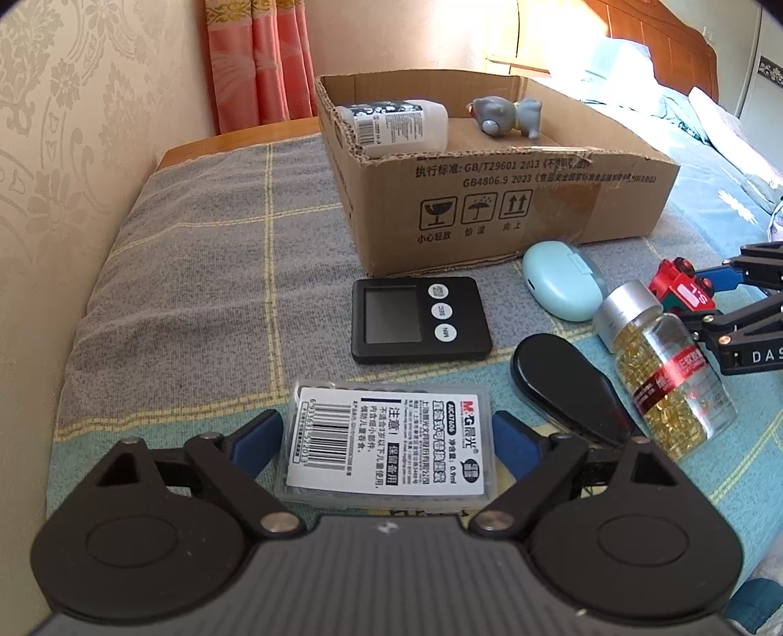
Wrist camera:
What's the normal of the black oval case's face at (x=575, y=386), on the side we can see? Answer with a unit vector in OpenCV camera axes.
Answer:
x=0.03, y=-0.62, z=-0.78
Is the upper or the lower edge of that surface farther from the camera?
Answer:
Upper.
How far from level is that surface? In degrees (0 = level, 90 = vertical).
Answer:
2 deg.
